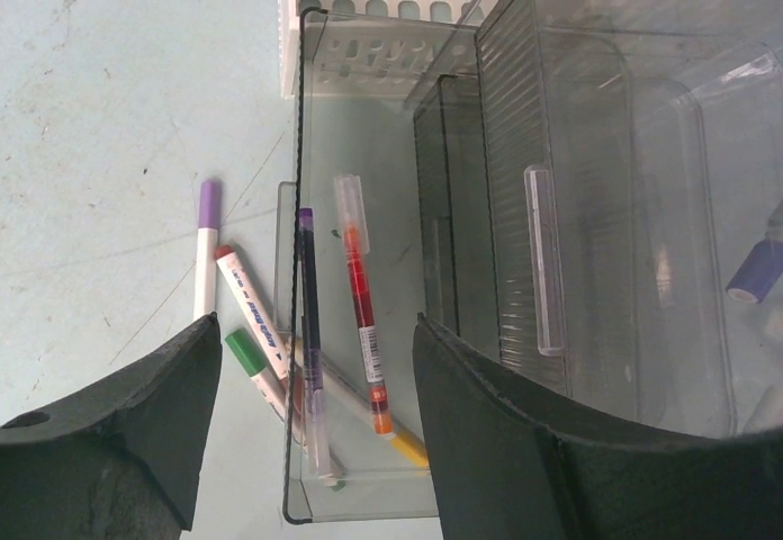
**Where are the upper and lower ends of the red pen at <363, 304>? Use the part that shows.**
<344, 175> and <384, 438>

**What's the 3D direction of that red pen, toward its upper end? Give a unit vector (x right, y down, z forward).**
[-0.15, -0.99, 0.06]

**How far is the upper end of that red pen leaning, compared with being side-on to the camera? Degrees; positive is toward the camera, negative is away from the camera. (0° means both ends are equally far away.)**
0

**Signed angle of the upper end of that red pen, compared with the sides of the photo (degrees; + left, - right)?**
9

